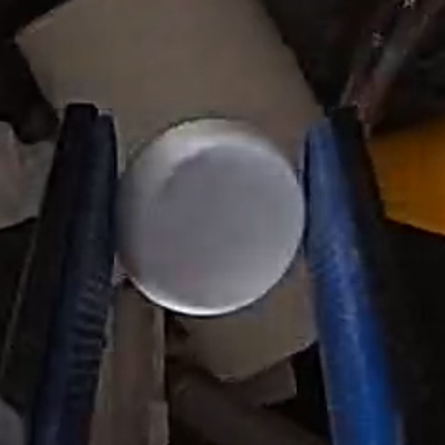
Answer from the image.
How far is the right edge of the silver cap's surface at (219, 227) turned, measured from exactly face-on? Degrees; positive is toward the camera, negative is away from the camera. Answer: -16
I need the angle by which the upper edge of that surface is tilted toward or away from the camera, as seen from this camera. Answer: 30 deg toward
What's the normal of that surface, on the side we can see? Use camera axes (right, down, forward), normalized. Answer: [0.24, 0.48, -0.85]
